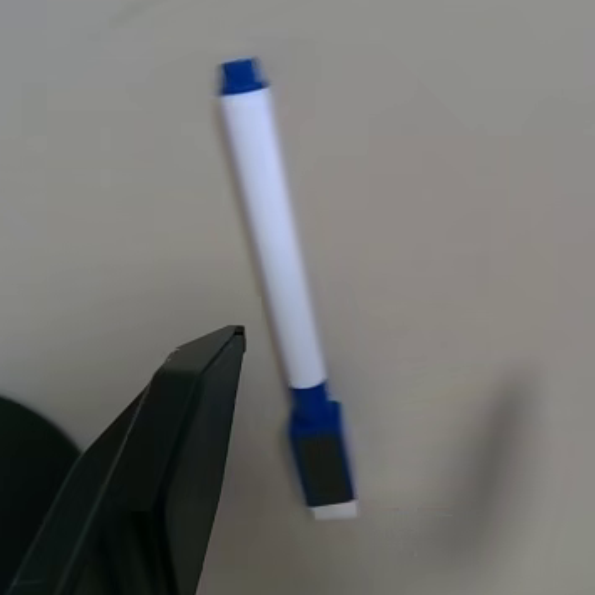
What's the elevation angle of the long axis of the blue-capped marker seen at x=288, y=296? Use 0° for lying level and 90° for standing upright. 0 degrees
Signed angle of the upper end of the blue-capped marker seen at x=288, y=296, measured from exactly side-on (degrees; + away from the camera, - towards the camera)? -24
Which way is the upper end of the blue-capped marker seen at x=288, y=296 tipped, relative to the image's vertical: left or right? left
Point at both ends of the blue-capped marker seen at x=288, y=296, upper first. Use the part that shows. x=238, y=60 and x=337, y=520
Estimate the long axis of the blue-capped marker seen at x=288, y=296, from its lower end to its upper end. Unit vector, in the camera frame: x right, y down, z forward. [-0.19, -0.91, -0.37]
